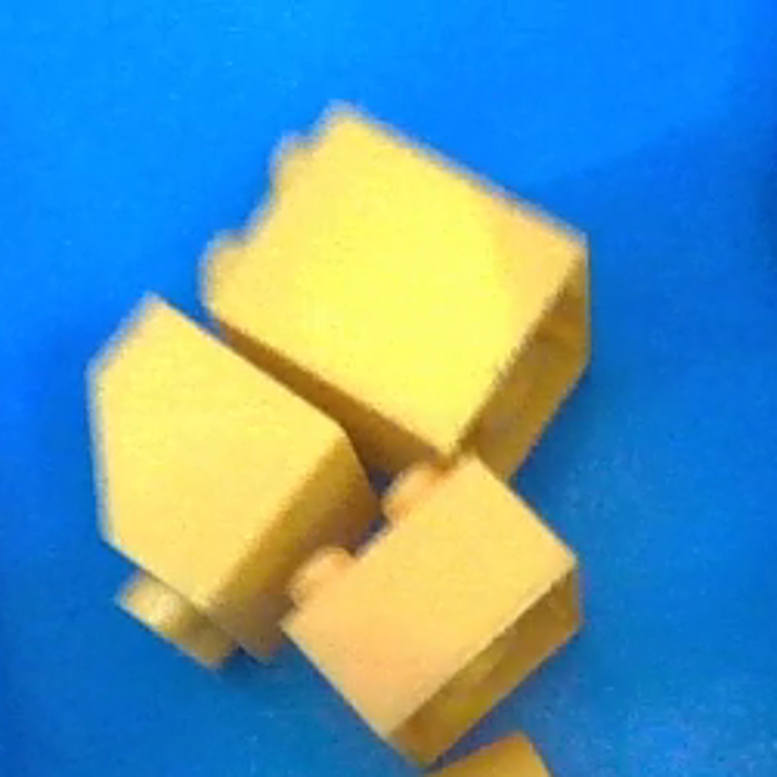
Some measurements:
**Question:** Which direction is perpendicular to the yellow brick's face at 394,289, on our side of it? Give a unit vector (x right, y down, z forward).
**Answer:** x=-0.17, y=-0.38, z=-0.91

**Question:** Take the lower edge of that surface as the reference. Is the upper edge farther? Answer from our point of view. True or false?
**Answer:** True.

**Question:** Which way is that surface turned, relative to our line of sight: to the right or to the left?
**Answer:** To the left.

